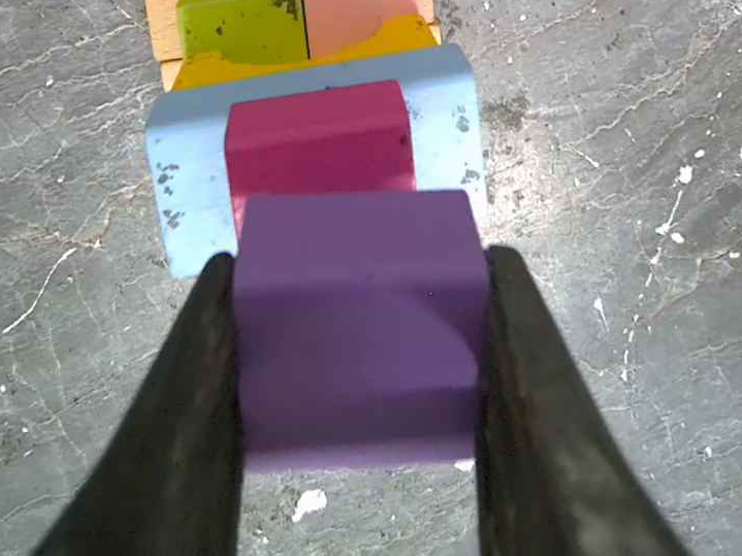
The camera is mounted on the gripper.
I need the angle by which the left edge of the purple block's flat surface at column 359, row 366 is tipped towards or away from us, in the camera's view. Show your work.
Normal (right, down, forward): (0.03, 0.52, -0.85)
Result: 1° towards
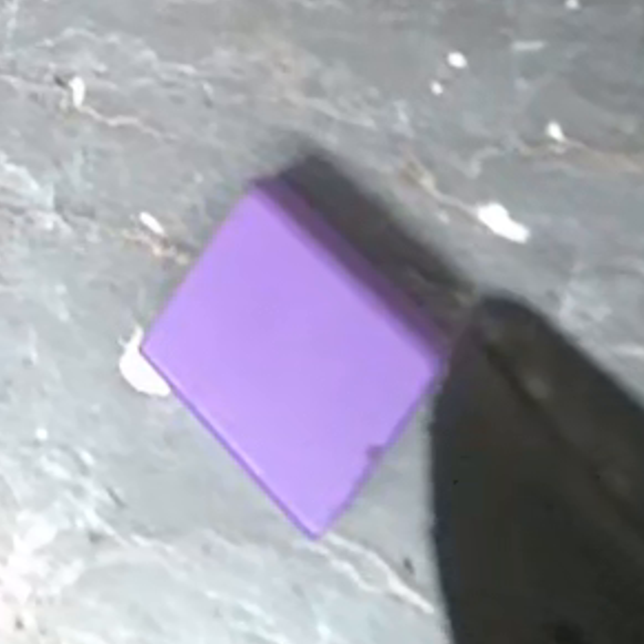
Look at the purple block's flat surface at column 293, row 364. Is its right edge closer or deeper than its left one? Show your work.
Normal (right, down, forward): (-0.23, 0.10, -0.97)
Result: Closer
